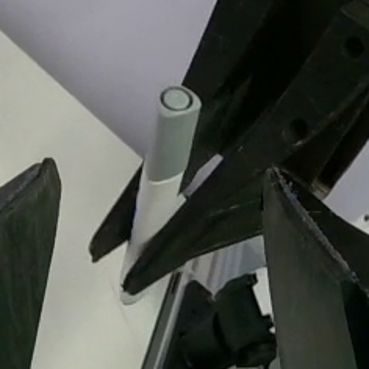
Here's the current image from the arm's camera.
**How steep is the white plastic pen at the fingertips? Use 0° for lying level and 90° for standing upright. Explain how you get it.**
Ends: upper (190, 88); lower (126, 282)
Axis, lower to upper (right, down, forward): (0.23, -0.59, -0.77)
Up: (0.67, -0.51, -0.54)
Result: 61°

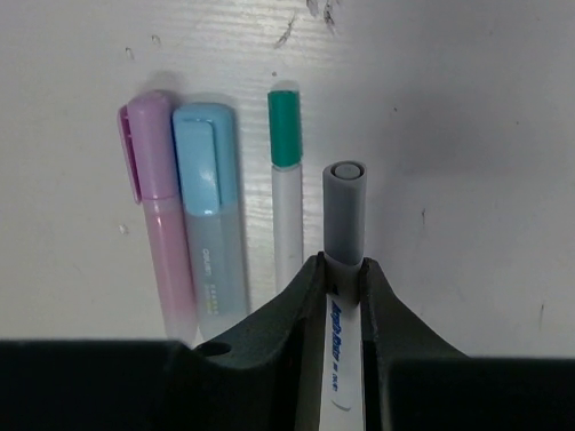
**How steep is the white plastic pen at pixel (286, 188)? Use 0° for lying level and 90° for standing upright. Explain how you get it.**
Ends: upper (284, 82); lower (289, 292)
Axis, lower to upper (right, down, forward): (-0.02, -0.87, -0.50)
Up: (-0.13, 0.40, -0.91)
Result: 6°

